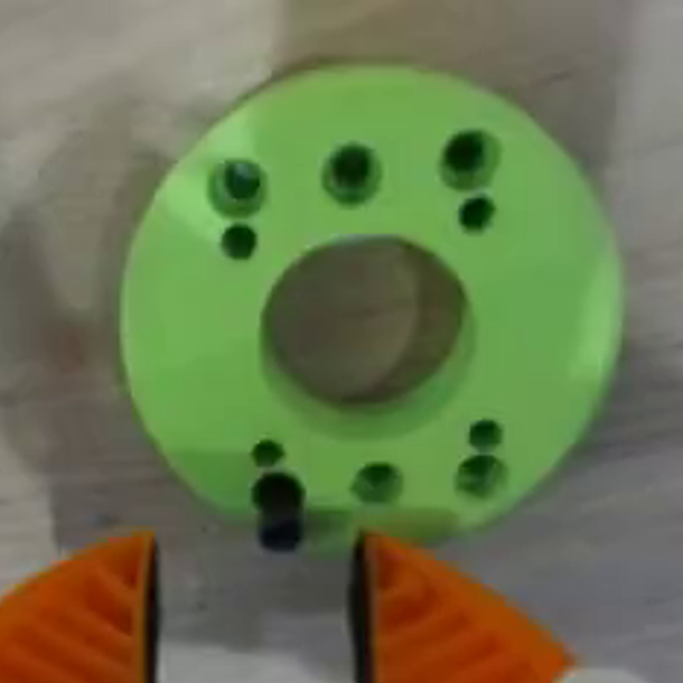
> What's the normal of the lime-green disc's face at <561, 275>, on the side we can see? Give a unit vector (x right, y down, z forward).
(0.01, 0.31, -0.95)
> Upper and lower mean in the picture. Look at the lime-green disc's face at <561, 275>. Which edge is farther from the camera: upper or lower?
Lower
